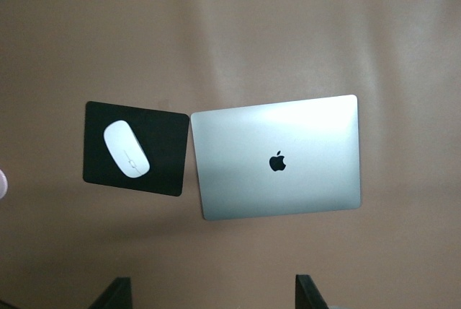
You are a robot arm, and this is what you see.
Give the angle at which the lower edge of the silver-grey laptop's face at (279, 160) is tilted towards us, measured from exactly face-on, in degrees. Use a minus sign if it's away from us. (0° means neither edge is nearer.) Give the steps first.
Normal (right, down, forward): x=-0.08, y=0.10, z=-0.99
Result: -7
